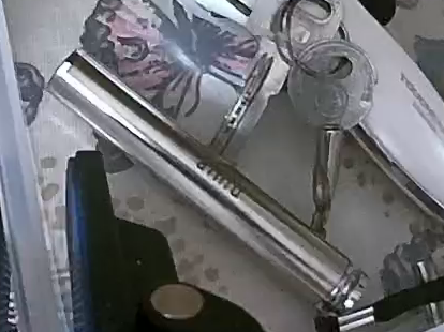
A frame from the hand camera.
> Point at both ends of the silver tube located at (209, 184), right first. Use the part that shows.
(360, 295) and (56, 69)
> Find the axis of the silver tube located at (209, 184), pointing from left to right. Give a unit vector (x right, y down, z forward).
x=0.80, y=0.60, z=0.07
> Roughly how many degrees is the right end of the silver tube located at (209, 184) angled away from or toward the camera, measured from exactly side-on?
away from the camera by 4°
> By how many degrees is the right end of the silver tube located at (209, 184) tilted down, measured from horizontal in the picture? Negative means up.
37
